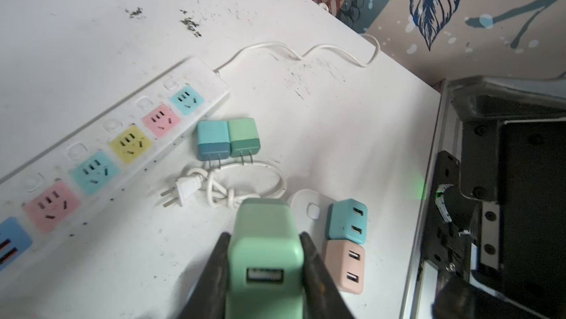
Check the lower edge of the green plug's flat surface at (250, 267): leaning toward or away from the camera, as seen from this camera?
Away
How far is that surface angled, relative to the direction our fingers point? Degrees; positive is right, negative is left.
-1
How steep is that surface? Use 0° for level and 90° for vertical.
32 deg
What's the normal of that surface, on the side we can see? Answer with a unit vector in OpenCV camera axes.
[0.08, 0.16, -0.98]
